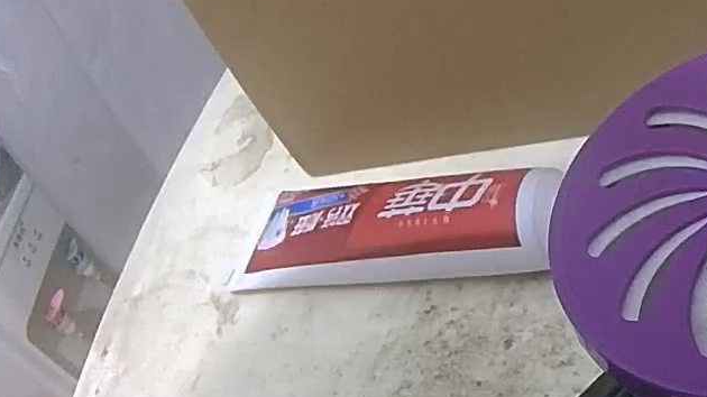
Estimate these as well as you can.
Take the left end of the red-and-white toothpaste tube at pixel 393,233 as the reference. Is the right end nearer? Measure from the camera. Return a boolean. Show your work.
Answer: Ends: right 565,215; left 223,250
Axis, left to right (right, down, forward): [0.71, -0.09, -0.70]
Result: True
